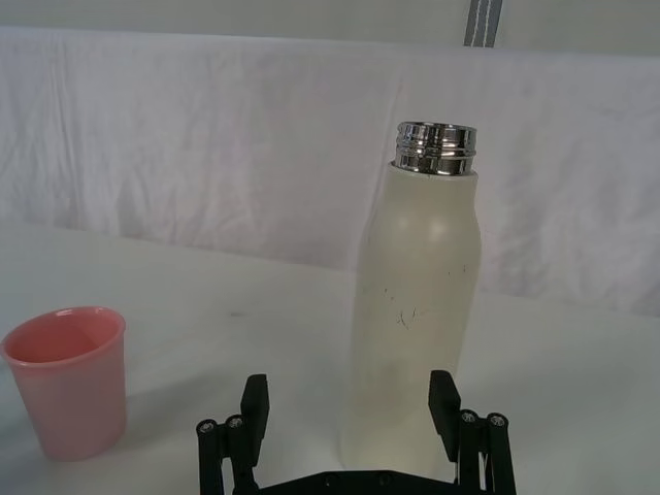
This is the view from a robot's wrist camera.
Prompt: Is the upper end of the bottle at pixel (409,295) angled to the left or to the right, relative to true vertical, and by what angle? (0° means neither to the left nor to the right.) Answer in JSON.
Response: {"direction": "right", "degrees": 2}

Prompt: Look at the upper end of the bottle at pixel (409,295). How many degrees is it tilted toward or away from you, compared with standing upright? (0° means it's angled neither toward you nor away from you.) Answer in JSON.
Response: {"direction": "away", "degrees": 5}

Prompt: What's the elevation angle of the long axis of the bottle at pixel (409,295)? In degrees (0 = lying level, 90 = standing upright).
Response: 85°

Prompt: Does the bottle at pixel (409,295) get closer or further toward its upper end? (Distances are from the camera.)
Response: closer

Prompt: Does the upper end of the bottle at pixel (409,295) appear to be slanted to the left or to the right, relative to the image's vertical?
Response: right

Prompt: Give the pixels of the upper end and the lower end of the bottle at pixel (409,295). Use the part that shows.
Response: (441,123) and (373,476)

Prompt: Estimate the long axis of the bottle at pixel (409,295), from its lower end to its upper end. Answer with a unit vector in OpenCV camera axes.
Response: [0.12, -0.95, -0.28]

